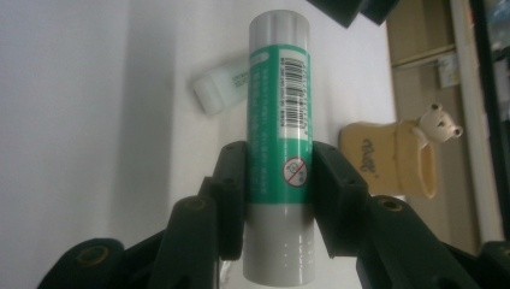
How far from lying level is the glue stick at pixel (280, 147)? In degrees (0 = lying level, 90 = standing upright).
1°
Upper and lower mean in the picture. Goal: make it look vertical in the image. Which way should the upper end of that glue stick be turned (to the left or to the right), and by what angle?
Turn it 1° to the left
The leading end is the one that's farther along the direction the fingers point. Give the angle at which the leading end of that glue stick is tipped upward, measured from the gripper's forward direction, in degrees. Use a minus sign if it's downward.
62
